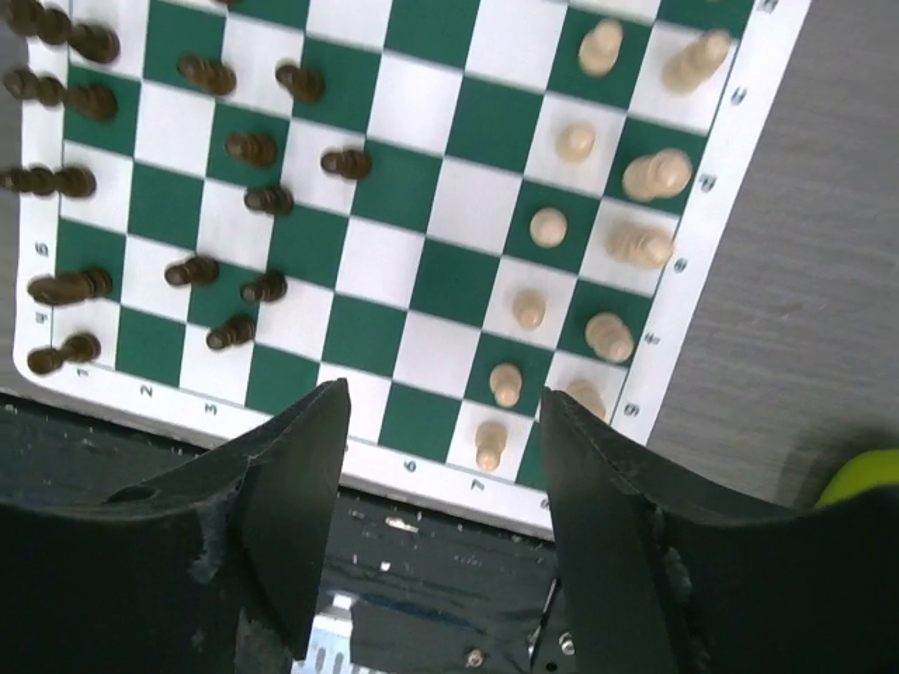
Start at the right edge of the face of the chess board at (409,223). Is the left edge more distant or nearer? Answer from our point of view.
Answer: more distant
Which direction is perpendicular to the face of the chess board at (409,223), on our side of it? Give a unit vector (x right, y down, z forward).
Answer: x=-0.10, y=0.23, z=-0.97
